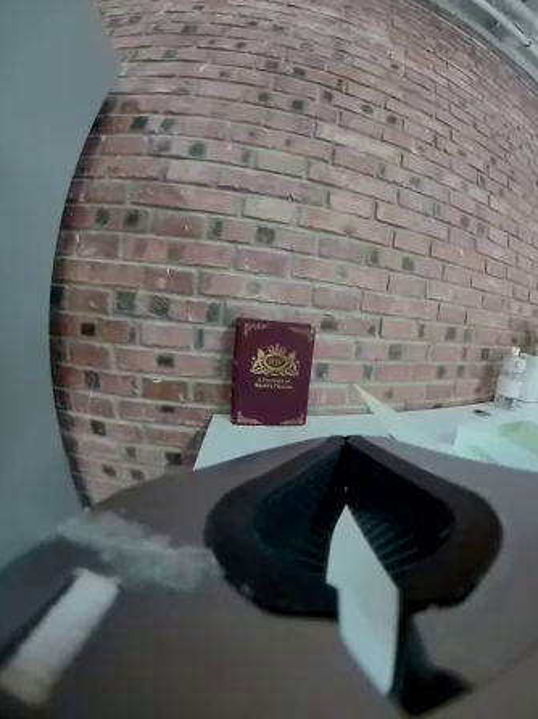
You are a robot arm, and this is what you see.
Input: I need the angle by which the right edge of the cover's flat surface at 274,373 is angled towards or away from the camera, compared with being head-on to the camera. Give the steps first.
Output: Normal (right, down, forward): x=0.02, y=0.23, z=-0.97
Result: 3° away
